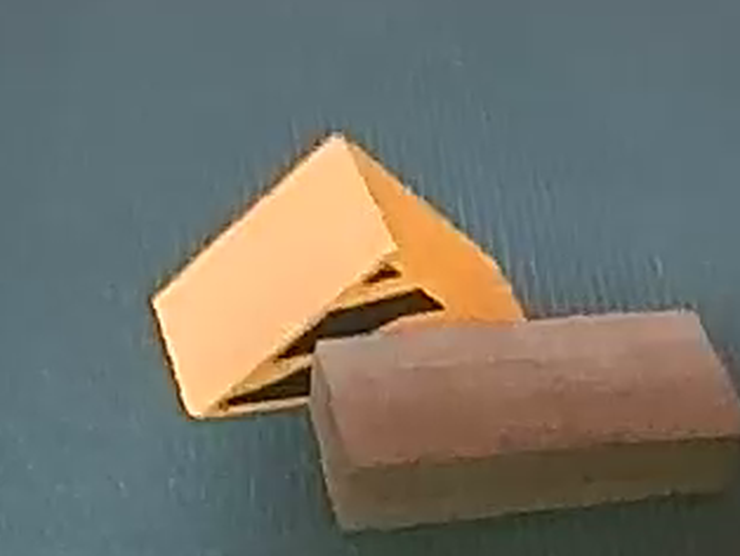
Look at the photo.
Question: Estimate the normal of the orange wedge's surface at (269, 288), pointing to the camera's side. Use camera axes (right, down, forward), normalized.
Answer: (-0.60, -0.45, -0.66)

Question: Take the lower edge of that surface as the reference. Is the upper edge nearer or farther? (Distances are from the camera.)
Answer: Farther

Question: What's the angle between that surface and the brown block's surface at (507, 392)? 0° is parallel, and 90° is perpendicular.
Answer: 42°

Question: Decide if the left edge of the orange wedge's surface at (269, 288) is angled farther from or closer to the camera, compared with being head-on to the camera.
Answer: Farther

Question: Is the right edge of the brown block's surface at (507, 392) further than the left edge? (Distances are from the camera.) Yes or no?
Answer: Yes

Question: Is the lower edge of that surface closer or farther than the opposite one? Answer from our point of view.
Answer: Closer

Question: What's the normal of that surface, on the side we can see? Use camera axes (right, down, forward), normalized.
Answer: (0.08, -0.70, -0.71)

